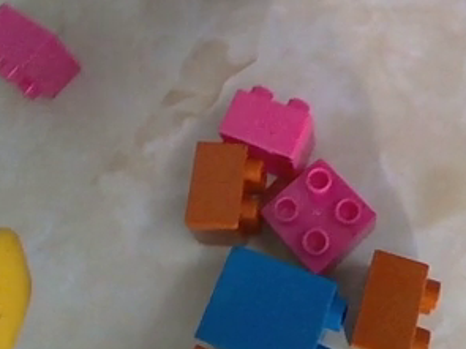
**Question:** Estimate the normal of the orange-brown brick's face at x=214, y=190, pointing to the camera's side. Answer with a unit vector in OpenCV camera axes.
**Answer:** x=-0.15, y=-0.30, z=-0.94

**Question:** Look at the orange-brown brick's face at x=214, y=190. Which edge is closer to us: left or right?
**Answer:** the right edge

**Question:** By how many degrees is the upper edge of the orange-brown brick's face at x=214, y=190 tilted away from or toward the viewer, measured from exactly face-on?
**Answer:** 17 degrees away from the viewer

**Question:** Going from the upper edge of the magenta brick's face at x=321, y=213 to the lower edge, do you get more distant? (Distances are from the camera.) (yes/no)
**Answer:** no

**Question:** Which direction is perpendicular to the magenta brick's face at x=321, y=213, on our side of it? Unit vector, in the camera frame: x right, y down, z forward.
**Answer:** x=-0.19, y=-0.32, z=-0.93

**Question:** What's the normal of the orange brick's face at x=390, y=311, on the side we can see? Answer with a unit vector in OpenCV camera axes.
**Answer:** x=-0.18, y=-0.33, z=-0.93

